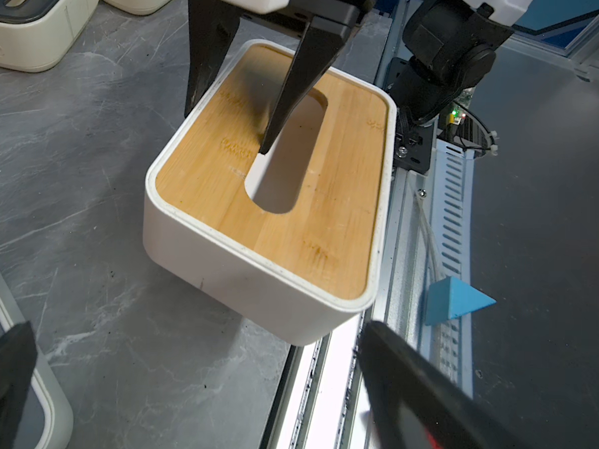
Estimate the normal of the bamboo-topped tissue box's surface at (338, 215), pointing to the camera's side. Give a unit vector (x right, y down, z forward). (0.39, -0.48, -0.79)
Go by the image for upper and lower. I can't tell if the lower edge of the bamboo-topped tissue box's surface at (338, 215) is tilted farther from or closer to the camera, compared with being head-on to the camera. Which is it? closer
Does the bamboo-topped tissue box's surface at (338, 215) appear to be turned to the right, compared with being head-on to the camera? yes
